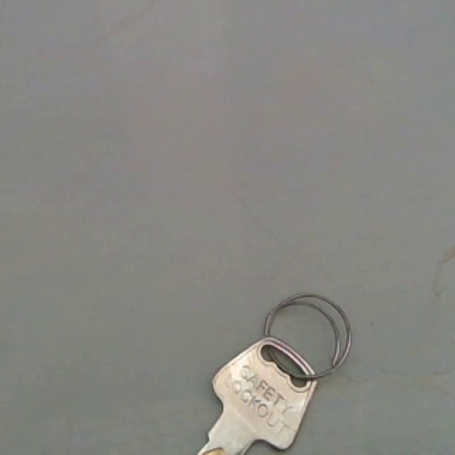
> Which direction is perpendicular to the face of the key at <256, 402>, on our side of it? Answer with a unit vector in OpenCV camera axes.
x=-0.01, y=-0.44, z=-0.90
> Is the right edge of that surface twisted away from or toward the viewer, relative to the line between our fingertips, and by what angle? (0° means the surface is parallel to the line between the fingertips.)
4° toward the viewer.
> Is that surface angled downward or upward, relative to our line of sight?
Upward.
